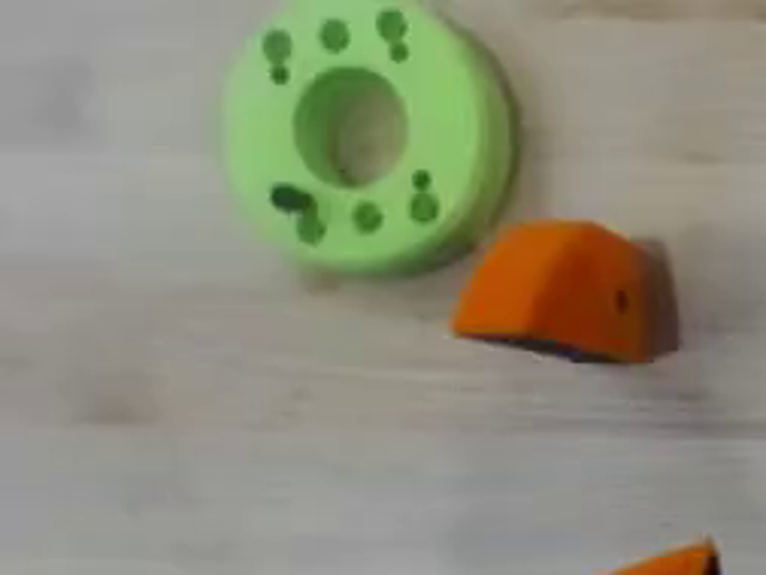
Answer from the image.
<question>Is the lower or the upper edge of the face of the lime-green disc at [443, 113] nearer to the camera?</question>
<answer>the lower edge</answer>
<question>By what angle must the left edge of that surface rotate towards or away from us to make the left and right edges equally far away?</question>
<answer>turn it towards us by 29 deg</answer>
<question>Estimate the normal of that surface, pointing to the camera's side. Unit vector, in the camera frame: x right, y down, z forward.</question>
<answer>(-0.52, -0.11, -0.85)</answer>
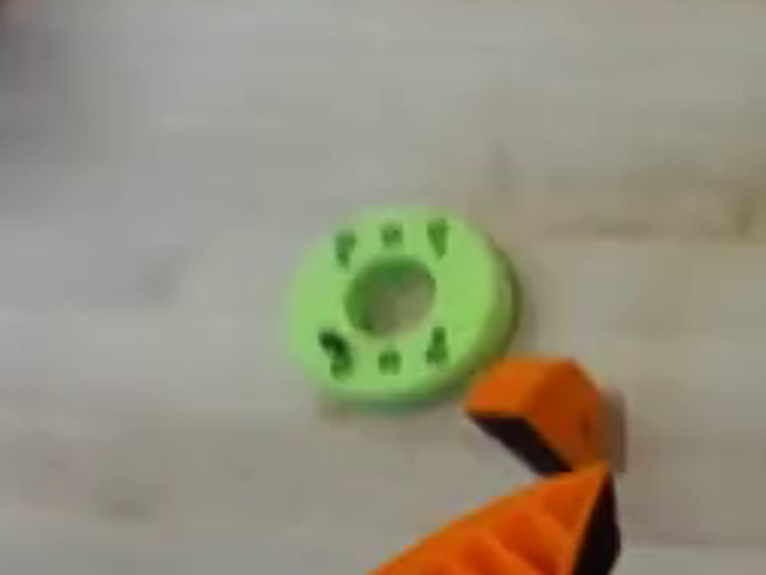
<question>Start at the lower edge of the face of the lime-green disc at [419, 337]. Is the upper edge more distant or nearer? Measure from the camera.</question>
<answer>more distant</answer>
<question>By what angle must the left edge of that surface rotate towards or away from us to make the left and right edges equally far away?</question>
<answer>turn it towards us by 26 deg</answer>
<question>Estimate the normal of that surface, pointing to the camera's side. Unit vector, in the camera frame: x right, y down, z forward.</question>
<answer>(-0.41, -0.44, -0.80)</answer>
